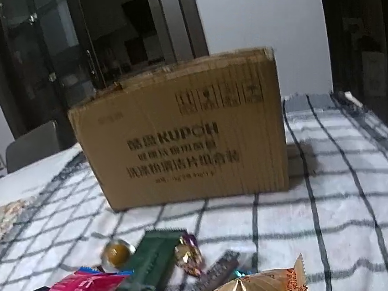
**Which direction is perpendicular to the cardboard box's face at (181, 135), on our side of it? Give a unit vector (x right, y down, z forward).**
[-0.22, 0.44, -0.87]

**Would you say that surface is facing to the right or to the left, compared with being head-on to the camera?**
to the left

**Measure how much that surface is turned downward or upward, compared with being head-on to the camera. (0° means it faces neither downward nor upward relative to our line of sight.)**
25 deg downward

